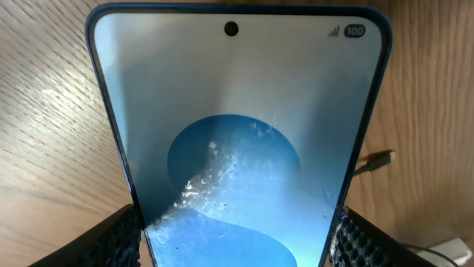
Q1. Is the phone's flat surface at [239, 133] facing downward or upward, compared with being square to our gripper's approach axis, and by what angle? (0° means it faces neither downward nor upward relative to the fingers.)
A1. Down by 1 degree.

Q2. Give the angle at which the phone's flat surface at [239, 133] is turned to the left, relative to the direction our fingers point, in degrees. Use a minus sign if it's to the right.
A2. 3

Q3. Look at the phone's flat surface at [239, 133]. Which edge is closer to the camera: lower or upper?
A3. Upper.

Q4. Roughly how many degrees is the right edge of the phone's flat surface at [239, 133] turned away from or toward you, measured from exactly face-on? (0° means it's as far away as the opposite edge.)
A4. Toward by 4 degrees.

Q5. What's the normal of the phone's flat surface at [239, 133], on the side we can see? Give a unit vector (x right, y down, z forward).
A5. (-0.06, 0.46, -0.89)

